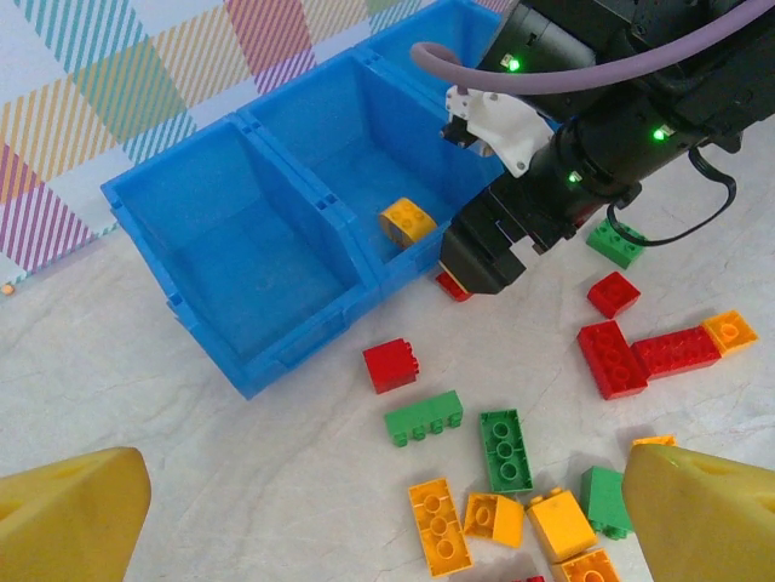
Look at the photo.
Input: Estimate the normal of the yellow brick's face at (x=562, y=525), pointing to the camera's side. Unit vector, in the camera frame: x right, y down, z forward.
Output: [-0.12, -0.54, -0.83]
